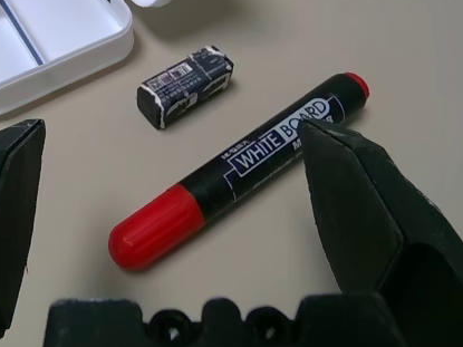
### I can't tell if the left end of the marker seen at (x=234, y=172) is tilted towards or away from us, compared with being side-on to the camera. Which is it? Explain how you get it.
Ends: left (x=115, y=263); right (x=359, y=75)
Axis, right to left (right, down, forward): [-0.71, 0.56, -0.43]
Result: Towards

